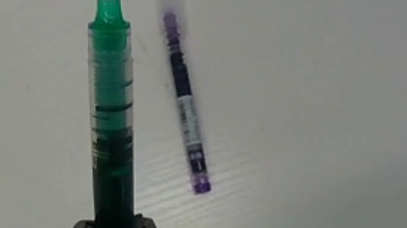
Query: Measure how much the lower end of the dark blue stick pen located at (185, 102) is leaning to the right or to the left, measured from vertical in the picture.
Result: 11 degrees right
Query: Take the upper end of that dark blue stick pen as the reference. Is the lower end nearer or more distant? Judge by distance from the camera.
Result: nearer
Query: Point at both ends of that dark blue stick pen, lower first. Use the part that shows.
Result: (203, 193) and (167, 9)
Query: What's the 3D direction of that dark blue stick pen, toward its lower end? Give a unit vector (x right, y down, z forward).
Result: (0.19, 0.95, -0.24)
